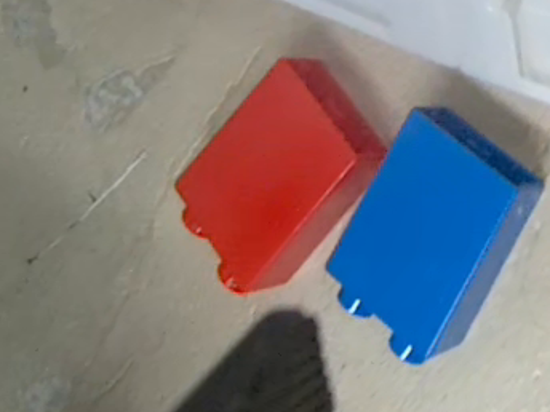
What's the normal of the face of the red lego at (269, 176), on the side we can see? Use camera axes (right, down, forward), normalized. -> [-0.57, 0.04, -0.82]
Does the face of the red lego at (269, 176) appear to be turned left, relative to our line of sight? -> yes
